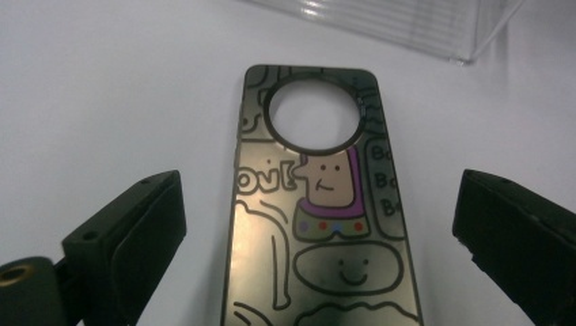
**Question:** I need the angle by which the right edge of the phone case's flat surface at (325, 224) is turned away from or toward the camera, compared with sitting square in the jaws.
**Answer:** away by 3 degrees

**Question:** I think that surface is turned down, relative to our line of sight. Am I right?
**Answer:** no

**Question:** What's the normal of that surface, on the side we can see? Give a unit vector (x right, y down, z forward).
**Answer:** x=0.05, y=-0.48, z=-0.88

